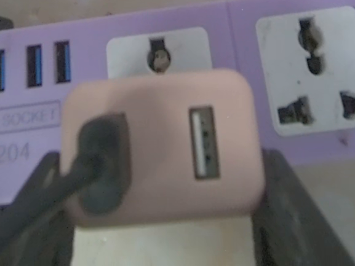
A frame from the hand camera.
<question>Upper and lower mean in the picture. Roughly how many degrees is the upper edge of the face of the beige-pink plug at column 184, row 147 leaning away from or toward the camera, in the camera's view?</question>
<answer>7° toward.</answer>
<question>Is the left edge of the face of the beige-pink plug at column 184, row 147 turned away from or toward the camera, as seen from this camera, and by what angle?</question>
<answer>0°.</answer>
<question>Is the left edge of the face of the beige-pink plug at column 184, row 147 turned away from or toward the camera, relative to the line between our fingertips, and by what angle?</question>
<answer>3° away.</answer>
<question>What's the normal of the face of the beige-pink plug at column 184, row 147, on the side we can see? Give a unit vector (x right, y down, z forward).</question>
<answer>[-0.01, 0.10, -1.00]</answer>
